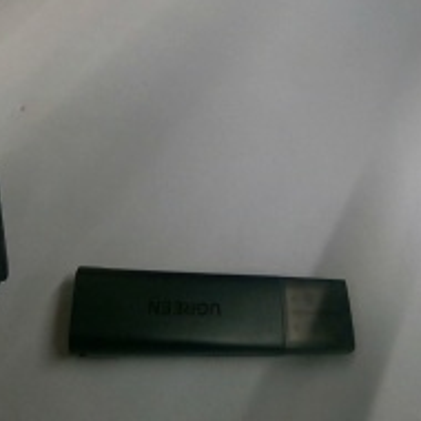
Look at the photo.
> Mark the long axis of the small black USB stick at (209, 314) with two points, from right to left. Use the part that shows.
(351, 315) and (70, 311)
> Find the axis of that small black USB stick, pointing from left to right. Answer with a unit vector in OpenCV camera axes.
(0.99, 0.03, 0.13)
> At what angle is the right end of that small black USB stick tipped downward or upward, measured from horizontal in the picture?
1° downward
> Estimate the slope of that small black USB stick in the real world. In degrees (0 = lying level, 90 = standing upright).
1°
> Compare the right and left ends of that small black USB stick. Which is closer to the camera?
the left end
